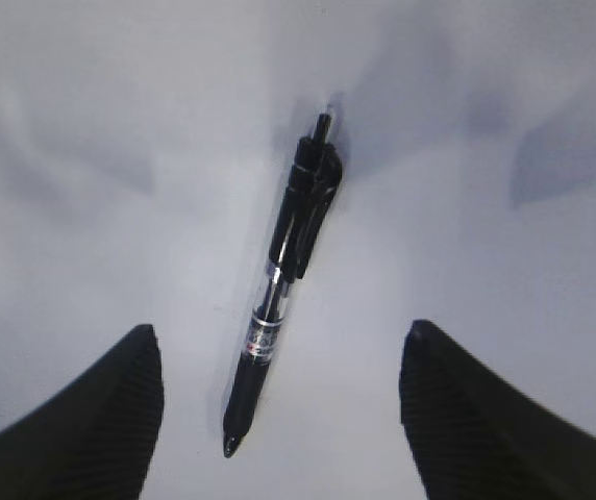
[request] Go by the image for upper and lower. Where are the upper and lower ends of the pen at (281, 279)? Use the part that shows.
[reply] (334, 115) and (223, 456)
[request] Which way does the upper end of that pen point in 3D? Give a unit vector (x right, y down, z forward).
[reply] [0.29, -0.85, -0.43]
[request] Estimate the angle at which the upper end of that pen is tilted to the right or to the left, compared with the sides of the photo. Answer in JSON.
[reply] {"direction": "right", "degrees": 18}
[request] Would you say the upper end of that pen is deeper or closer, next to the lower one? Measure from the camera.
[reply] closer
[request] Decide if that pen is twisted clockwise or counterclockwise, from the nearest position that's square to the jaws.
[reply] CW
